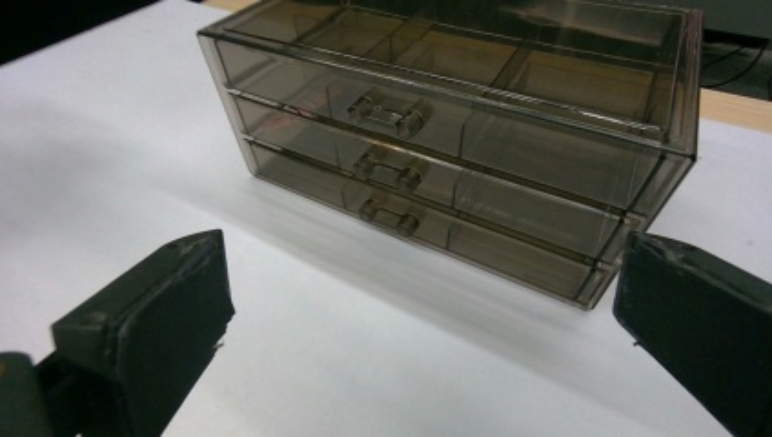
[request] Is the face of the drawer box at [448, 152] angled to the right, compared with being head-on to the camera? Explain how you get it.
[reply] Normal (right, down, forward): [-0.49, 0.65, -0.58]
Result: Nope
